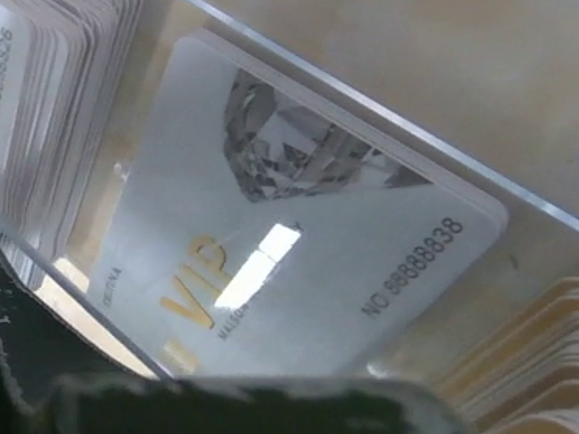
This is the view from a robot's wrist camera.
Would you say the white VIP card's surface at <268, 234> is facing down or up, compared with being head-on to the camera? Down
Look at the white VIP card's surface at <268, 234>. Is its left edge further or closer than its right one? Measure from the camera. Further
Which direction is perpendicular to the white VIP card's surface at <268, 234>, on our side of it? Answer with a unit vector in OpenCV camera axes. [-0.46, 0.47, -0.75]
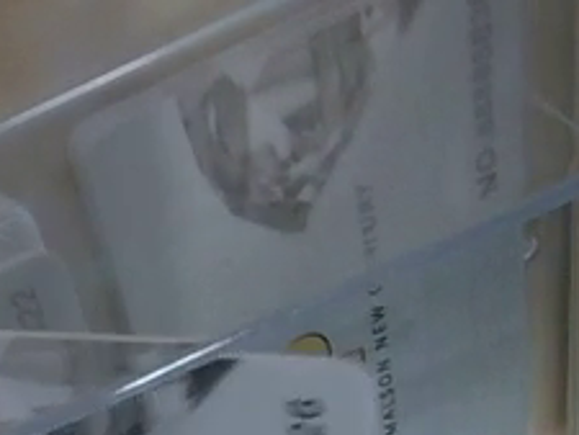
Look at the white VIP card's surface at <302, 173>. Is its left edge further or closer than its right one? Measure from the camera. Closer
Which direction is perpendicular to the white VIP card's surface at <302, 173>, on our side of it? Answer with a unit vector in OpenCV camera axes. [0.45, 0.32, -0.83]
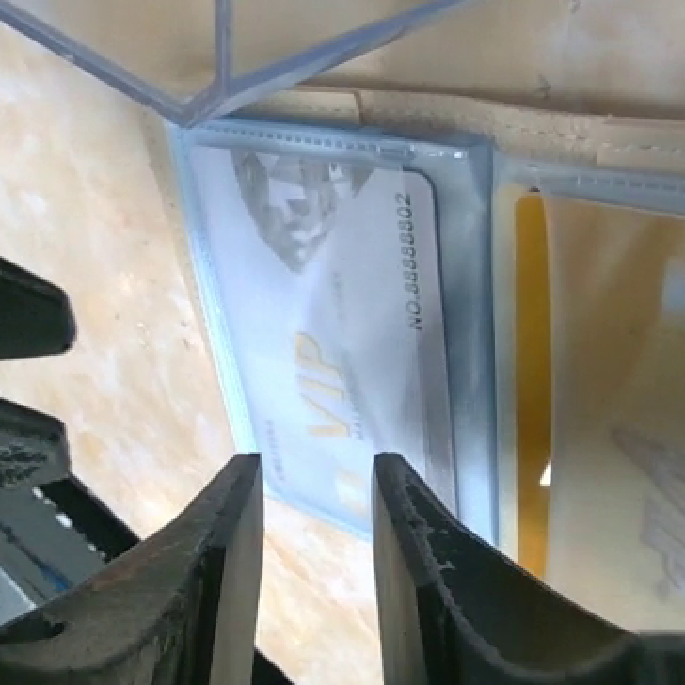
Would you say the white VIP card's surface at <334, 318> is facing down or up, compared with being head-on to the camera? Down
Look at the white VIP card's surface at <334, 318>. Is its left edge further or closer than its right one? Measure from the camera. Further
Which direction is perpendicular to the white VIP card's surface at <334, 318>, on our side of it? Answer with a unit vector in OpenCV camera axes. [-0.62, 0.46, -0.64]
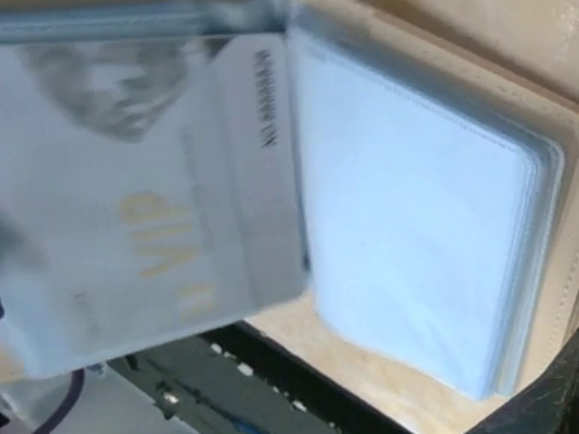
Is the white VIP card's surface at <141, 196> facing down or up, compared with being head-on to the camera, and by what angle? 35 degrees down
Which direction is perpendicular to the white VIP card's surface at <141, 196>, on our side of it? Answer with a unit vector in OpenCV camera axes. [0.35, 0.58, -0.74]
